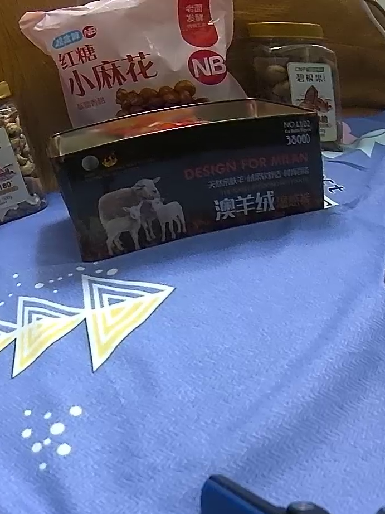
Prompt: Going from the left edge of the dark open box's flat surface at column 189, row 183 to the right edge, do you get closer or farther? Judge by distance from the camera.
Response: farther

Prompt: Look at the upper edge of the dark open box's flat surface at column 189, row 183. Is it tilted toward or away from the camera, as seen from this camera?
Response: toward

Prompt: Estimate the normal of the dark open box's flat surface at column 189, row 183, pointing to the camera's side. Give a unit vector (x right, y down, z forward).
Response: [0.28, 0.40, -0.87]

